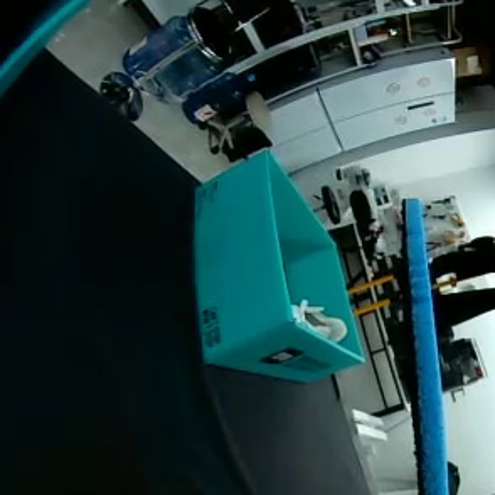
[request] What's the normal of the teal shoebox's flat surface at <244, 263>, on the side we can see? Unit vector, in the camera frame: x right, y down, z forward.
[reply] x=-0.53, y=-0.41, z=-0.74
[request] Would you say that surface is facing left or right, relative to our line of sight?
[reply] Left
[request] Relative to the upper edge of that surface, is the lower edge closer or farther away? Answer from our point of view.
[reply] Closer
